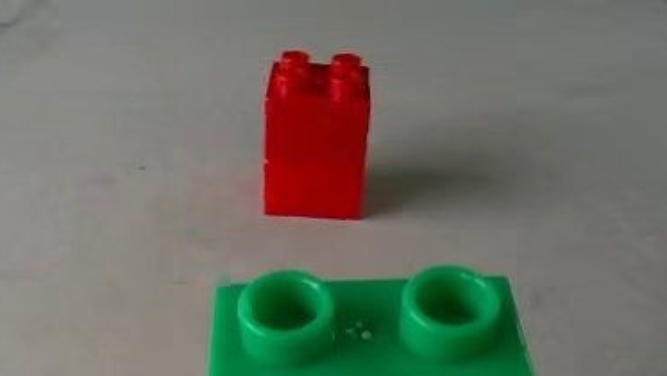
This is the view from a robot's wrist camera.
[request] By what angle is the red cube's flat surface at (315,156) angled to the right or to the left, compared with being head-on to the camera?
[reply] 5 degrees left
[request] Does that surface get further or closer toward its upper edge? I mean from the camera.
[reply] closer
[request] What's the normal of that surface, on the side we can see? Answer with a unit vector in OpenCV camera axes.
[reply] [-0.07, 0.38, -0.92]
